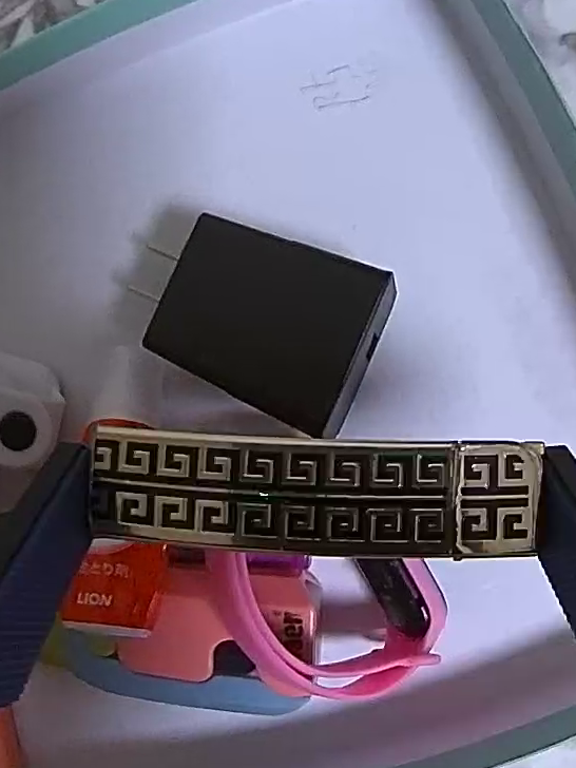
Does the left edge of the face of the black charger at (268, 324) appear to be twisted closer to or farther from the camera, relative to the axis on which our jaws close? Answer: farther from the camera
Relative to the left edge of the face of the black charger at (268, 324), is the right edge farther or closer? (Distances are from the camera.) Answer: closer
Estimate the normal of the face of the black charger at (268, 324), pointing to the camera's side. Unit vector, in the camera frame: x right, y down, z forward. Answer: [-0.25, -0.04, -0.97]
